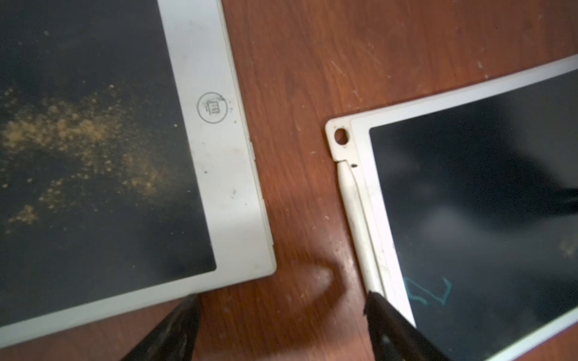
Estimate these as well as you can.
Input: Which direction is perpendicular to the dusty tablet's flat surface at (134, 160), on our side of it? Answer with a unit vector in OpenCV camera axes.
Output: [0.15, -0.02, -0.99]
